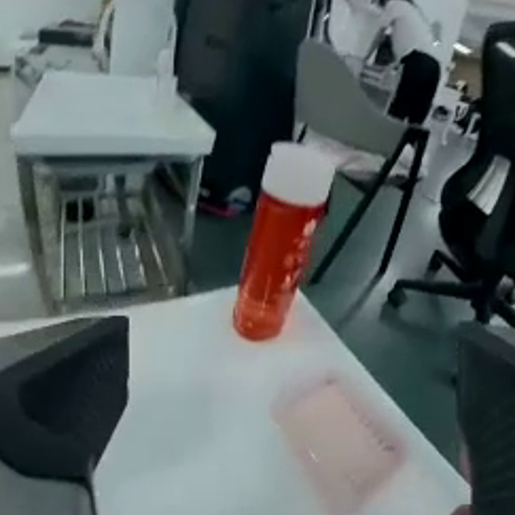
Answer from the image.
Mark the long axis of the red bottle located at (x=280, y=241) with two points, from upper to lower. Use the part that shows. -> (x=307, y=146) and (x=251, y=340)
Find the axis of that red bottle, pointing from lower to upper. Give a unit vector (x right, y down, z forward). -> x=0.20, y=-0.77, z=-0.61
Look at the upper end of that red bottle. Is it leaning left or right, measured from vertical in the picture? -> right
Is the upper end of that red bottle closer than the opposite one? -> yes
